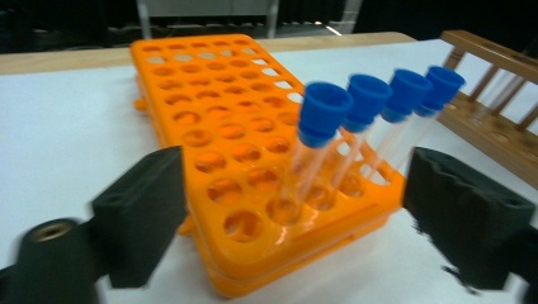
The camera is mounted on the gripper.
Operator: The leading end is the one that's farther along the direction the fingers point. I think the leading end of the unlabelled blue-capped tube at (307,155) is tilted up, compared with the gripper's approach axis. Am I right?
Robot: No
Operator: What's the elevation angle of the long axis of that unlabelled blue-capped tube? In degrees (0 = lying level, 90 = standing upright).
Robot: 81 deg
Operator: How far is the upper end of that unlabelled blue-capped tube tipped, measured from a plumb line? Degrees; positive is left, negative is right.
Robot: -1
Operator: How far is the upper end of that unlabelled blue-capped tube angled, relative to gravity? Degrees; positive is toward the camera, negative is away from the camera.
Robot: 9
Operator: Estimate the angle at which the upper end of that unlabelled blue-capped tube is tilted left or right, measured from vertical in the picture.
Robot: 19 deg right
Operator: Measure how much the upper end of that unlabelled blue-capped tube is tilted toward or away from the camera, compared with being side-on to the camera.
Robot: 55 deg toward
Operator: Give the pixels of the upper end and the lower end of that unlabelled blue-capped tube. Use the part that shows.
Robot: (332,84) and (283,225)
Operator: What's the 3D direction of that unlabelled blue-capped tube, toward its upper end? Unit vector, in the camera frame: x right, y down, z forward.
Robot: x=0.10, y=-0.61, z=-0.78
